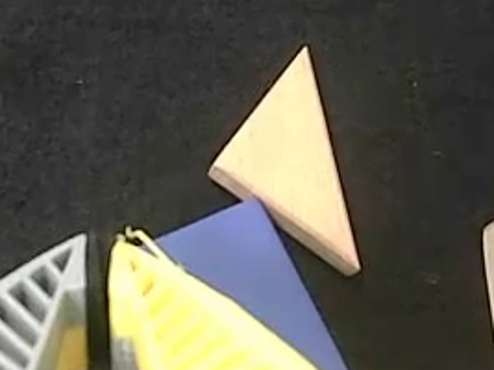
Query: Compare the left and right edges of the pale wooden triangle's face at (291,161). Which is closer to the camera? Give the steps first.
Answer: Normal (right, down, forward): x=0.20, y=-0.32, z=-0.93
Result: Left
